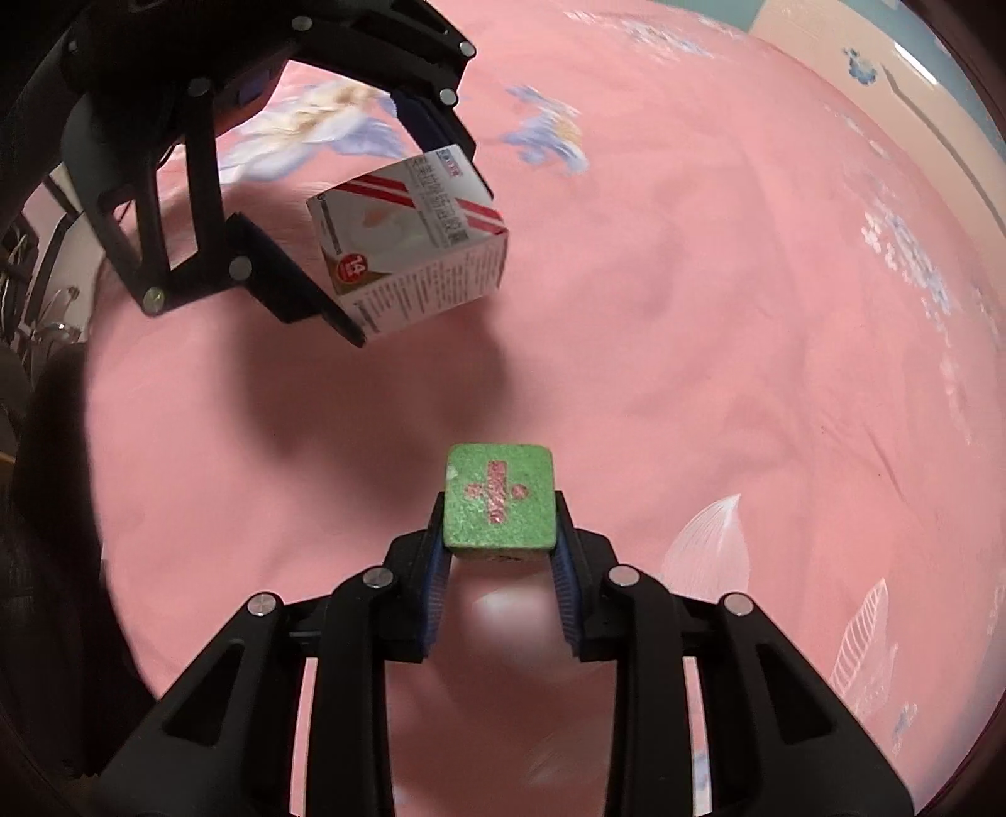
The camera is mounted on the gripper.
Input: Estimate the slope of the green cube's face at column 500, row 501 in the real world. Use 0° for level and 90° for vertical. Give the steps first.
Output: Normal (right, down, forward): (0.03, -0.43, -0.90)
Up: (0.07, -0.30, -0.95)
Result: 8°
